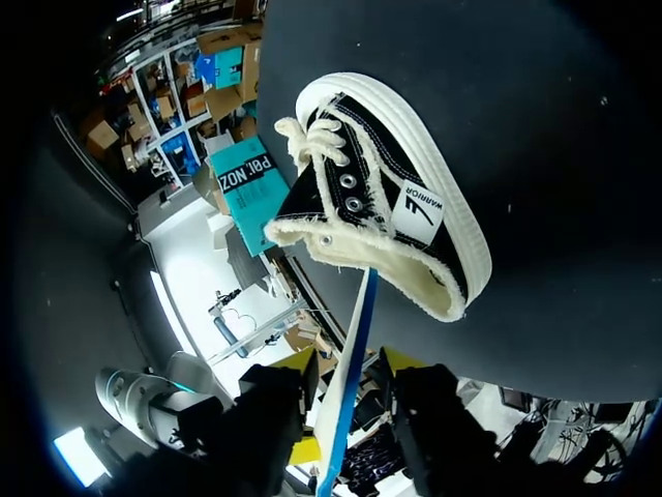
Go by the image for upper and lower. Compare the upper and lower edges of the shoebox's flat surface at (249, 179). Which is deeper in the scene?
The upper edge
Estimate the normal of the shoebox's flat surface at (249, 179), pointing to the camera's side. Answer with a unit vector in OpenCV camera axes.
(0.24, -0.28, -0.93)
